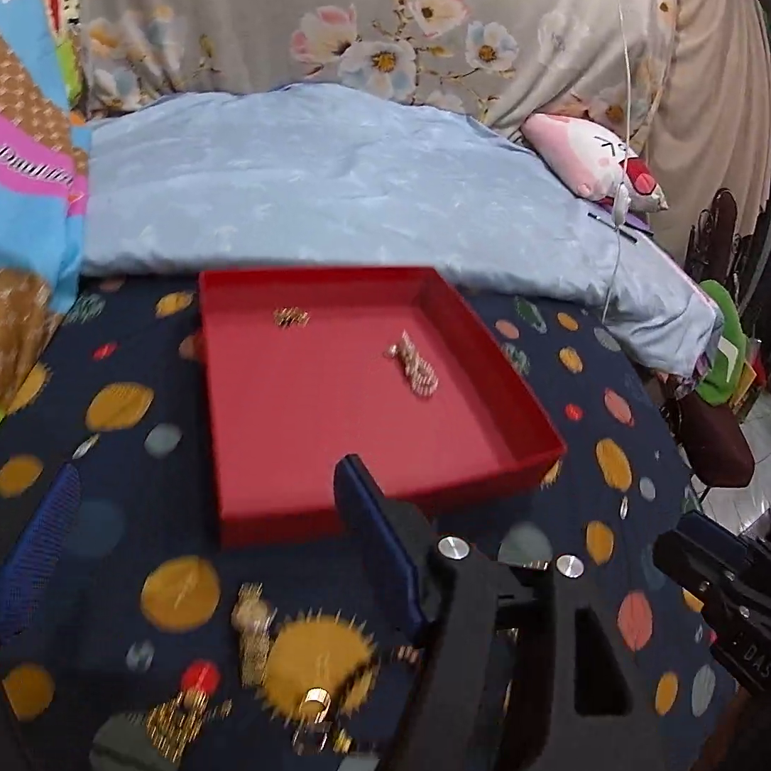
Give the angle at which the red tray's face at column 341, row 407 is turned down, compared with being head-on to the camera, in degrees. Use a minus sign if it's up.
-42
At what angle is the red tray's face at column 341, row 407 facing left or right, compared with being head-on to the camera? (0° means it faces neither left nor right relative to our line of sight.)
right by 15°
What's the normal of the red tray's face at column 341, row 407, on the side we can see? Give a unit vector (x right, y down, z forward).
(0.25, -0.70, -0.67)
